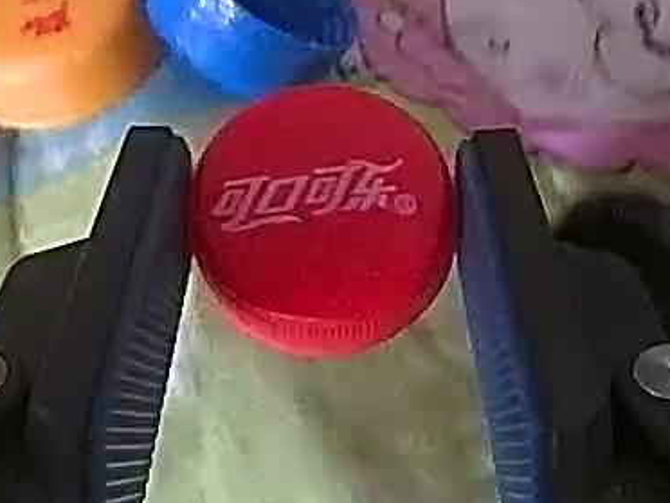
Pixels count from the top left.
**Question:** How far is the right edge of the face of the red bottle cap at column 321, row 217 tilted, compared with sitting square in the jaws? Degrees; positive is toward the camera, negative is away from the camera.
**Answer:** 4

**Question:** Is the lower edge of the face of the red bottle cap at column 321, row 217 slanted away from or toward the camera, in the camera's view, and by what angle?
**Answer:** 20° toward.

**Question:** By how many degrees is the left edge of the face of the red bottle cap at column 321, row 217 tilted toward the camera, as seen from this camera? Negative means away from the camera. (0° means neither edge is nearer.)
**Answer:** -4

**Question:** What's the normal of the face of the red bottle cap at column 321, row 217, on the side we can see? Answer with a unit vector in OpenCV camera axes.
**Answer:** [-0.05, -0.32, -0.95]

